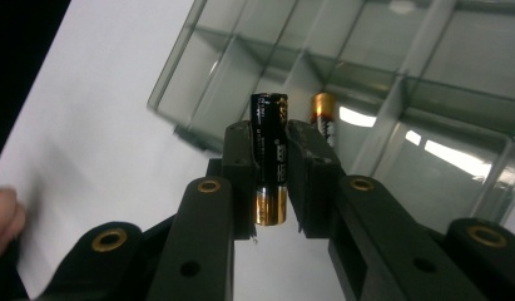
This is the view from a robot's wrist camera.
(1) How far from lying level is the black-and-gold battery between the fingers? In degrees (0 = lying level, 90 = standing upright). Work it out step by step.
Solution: Ends: upper (270, 93); lower (272, 225)
Axis, lower to upper (right, down, forward): [-0.03, -0.99, -0.17]
Up: [-0.48, -0.20, -0.86]
Result: 21°.
